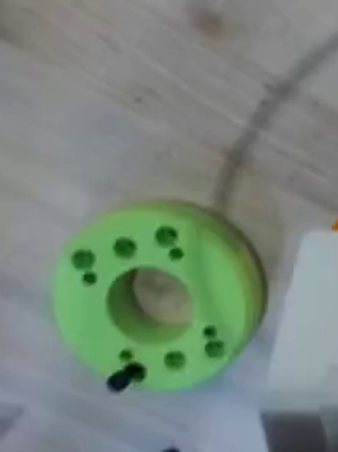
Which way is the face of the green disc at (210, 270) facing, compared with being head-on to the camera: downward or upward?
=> Downward.
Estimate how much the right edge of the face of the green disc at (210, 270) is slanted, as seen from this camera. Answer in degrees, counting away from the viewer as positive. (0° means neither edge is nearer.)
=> -21
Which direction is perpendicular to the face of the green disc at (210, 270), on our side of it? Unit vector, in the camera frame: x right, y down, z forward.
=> x=-0.39, y=0.29, z=-0.87
